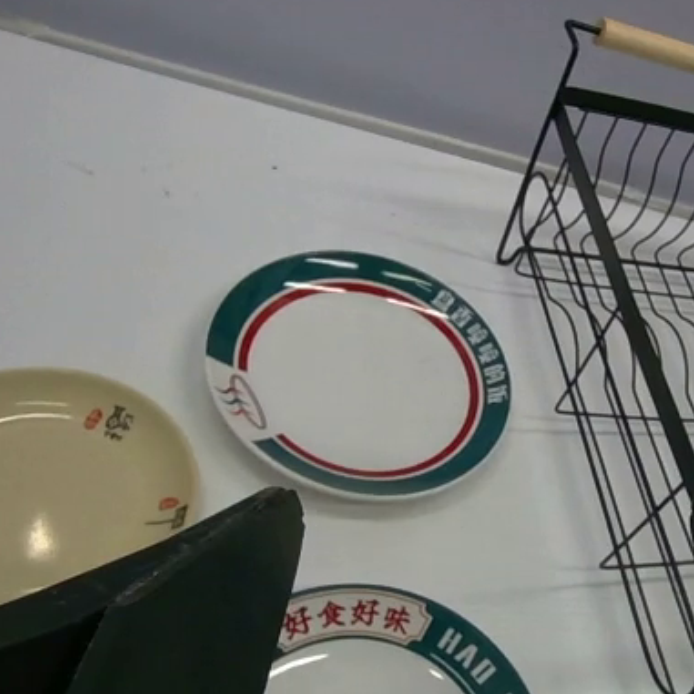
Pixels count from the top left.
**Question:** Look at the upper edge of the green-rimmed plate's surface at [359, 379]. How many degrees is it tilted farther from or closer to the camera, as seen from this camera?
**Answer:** 37° farther from the camera

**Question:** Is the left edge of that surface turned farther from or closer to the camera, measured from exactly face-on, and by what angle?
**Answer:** 14° closer to the camera

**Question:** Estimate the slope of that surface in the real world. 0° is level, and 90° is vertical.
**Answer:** 1°

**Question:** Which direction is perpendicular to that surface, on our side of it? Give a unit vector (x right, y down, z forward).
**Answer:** (0.18, -0.62, -0.77)

